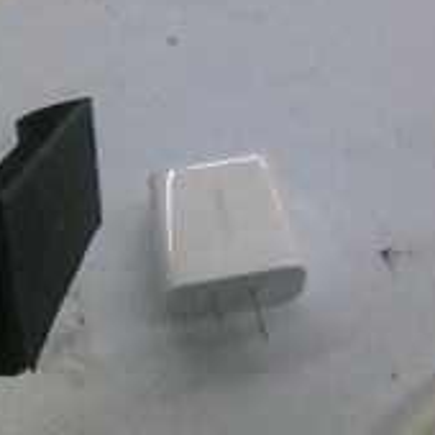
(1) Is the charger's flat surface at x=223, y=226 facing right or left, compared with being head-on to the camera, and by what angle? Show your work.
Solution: Normal (right, down, forward): x=-0.04, y=-0.57, z=-0.82
Result: left by 2°
